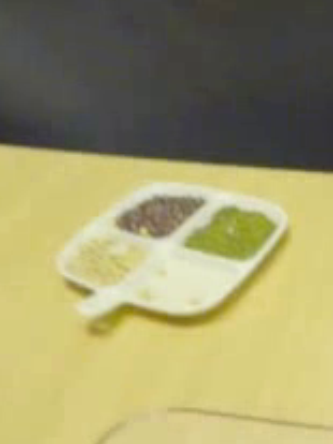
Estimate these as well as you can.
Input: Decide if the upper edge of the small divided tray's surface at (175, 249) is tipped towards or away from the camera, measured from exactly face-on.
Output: Away from the camera
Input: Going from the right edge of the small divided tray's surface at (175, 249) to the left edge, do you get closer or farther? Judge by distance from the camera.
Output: Farther
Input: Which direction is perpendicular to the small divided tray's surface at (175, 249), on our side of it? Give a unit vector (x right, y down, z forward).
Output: [-0.16, -0.82, -0.55]
